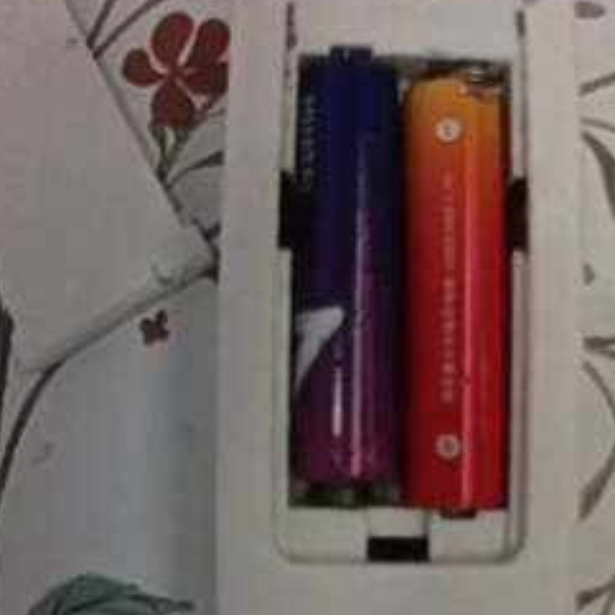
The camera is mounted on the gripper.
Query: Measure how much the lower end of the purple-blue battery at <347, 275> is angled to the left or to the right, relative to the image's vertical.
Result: 0 deg.
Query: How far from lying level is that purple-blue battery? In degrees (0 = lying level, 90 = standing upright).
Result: 0 deg.
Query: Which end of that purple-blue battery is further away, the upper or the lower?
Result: The upper end.
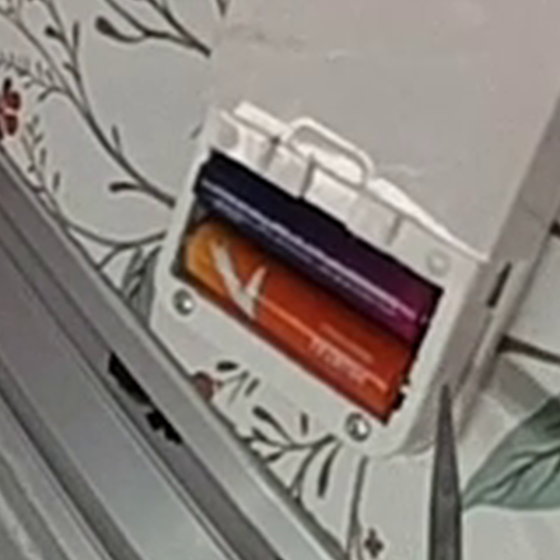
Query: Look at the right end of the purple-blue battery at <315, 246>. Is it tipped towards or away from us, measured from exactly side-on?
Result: Towards us.
